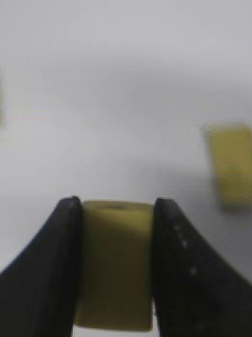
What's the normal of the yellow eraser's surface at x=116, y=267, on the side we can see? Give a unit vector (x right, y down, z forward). [0.08, 0.02, -1.00]
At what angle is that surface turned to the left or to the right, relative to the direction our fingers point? 2 degrees right
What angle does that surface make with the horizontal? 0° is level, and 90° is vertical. 17 degrees
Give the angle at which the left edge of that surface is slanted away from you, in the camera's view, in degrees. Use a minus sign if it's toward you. -3
